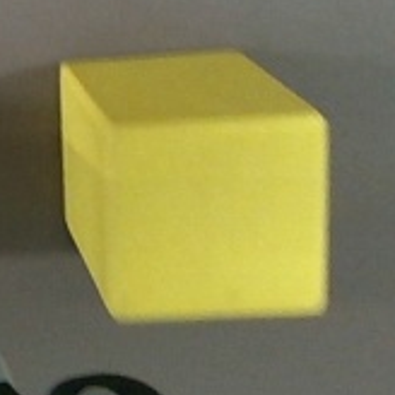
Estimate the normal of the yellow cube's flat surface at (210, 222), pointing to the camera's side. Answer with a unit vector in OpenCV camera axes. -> [0.30, 0.40, -0.86]
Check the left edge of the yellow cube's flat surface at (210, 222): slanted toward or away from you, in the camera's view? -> toward me
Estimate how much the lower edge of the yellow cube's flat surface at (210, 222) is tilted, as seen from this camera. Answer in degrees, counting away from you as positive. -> 26
